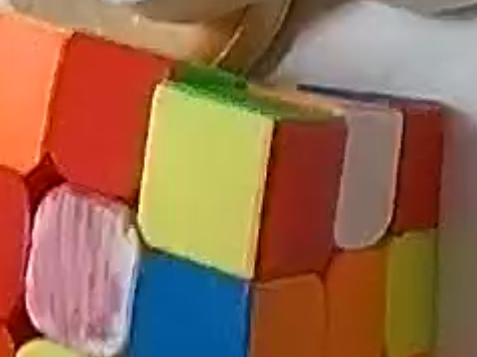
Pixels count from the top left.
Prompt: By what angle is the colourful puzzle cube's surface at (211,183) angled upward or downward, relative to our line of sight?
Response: 3° downward

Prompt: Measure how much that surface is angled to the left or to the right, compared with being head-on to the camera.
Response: 29° to the left

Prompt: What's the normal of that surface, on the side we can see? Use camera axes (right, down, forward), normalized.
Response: x=-0.47, y=0.05, z=-0.88

